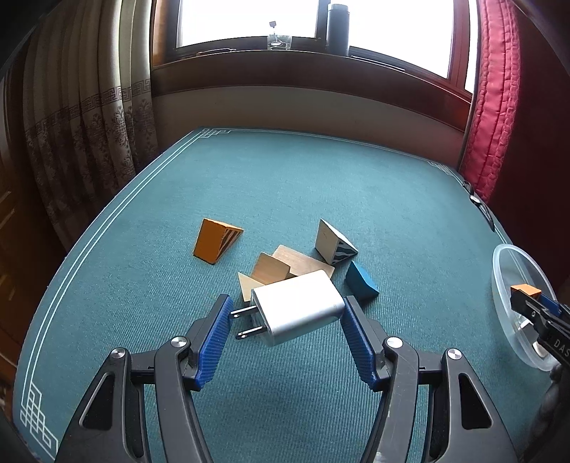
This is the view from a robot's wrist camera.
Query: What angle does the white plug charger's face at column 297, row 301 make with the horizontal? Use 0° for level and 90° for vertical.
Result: 2 degrees
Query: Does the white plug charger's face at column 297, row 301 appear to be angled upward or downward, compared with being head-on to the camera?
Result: Upward
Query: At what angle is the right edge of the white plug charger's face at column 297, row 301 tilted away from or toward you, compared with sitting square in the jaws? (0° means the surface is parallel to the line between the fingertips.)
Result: Away from me by 5 degrees
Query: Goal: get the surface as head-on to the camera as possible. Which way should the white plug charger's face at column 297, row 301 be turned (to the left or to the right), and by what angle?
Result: Turn it to the left by 9 degrees
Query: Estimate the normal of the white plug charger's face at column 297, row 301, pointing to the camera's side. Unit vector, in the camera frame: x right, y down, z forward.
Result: (0.09, -0.73, -0.68)
